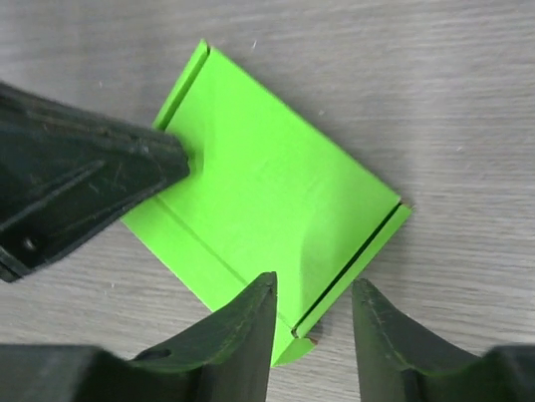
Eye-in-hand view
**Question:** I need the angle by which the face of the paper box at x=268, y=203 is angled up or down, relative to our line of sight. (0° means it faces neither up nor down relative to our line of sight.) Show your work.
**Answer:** Normal (right, down, forward): (-0.41, -0.02, -0.91)
Result: 1° up

